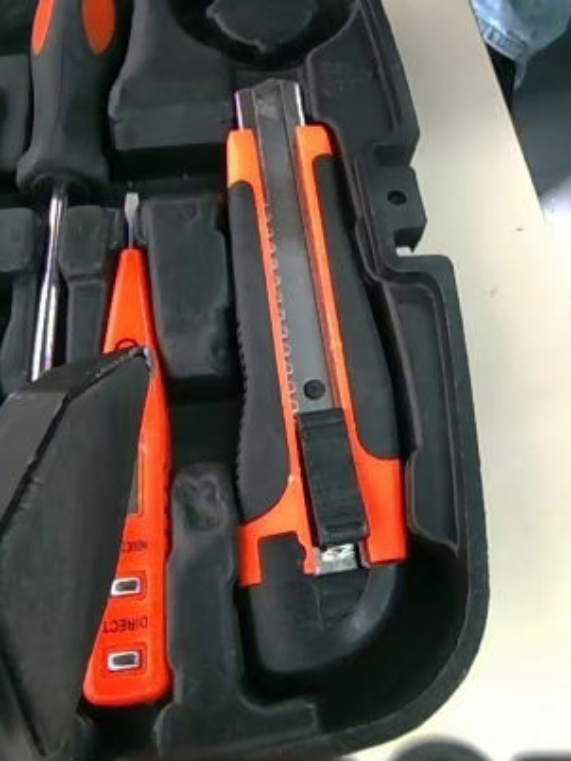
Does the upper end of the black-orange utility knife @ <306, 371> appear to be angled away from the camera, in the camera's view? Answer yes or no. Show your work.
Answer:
Ends: upper <278, 79>; lower <335, 671>
Axis, lower to upper (right, down, forward): (-0.08, -0.92, 0.39)
Result: yes
